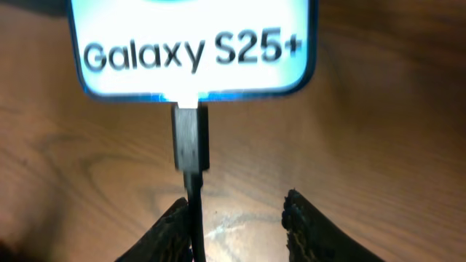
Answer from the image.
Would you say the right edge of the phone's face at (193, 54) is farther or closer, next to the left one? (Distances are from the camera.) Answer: Closer.
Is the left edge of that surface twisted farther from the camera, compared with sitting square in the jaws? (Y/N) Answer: Y
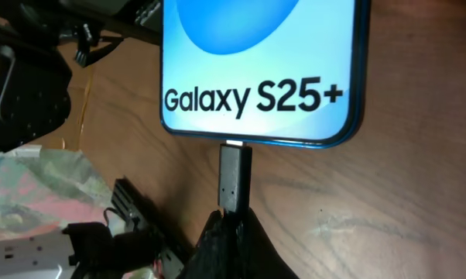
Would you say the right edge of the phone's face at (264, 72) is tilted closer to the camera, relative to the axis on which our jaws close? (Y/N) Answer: Y
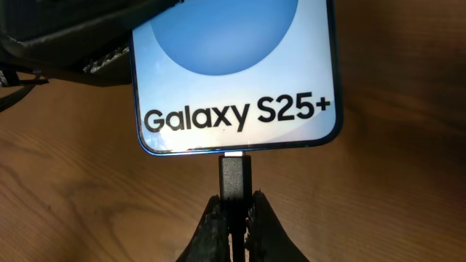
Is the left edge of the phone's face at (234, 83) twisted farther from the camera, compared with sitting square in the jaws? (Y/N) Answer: Y
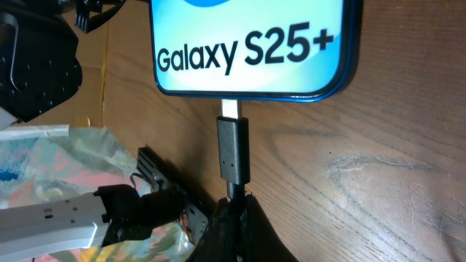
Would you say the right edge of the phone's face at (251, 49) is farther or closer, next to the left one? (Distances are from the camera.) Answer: Closer.
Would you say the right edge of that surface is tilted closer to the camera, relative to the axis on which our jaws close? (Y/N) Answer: Y
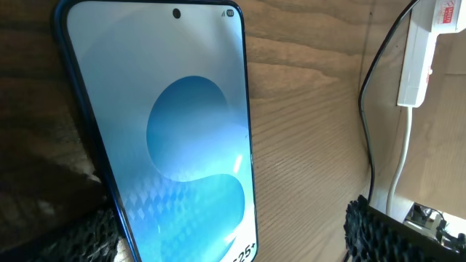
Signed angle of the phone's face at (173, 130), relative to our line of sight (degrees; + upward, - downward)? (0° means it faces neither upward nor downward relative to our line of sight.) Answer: -11
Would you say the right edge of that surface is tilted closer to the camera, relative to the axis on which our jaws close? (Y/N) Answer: N
